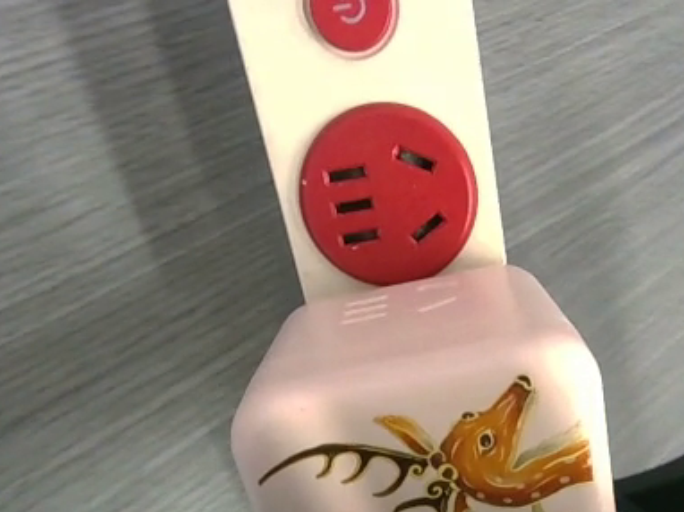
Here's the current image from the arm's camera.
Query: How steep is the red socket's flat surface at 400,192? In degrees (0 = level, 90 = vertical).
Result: 40°
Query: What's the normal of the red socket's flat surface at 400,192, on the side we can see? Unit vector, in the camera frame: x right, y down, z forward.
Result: x=-0.15, y=0.20, z=-0.97
